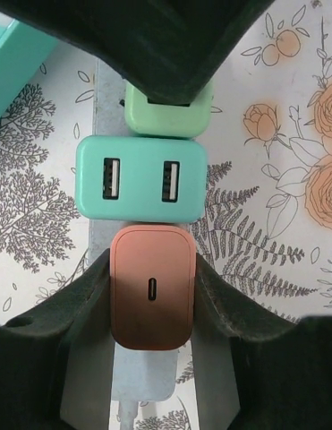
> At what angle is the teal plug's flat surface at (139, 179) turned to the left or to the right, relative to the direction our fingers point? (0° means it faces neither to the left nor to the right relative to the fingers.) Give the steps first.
Normal (right, down, forward): [0.08, 0.15, -0.98]
Fingers: [-0.01, -0.77, 0.64]
Result: 5° right
